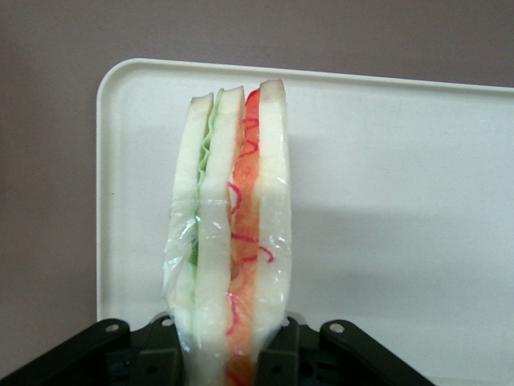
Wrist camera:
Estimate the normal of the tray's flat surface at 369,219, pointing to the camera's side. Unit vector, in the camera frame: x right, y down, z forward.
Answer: (-0.01, 0.14, -0.99)
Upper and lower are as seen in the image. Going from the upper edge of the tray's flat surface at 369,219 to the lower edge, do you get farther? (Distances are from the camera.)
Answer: Yes.
